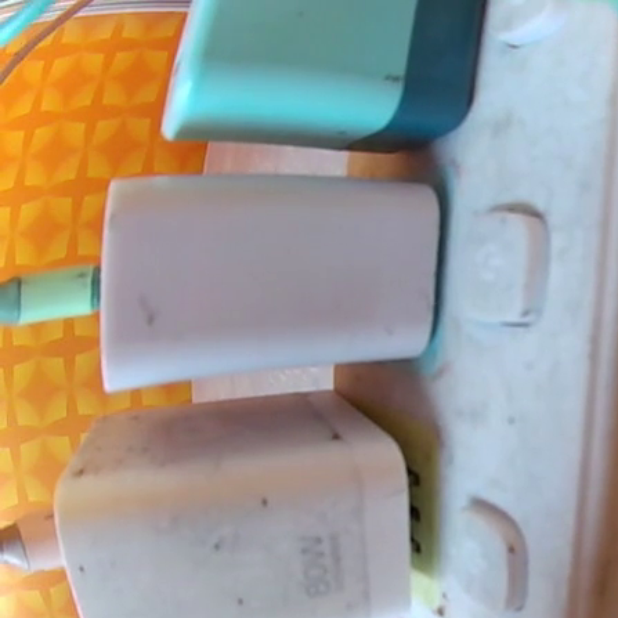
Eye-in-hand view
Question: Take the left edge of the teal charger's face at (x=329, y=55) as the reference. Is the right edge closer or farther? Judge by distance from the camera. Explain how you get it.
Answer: Normal (right, down, forward): [0.25, 0.03, -0.97]
Result: Farther

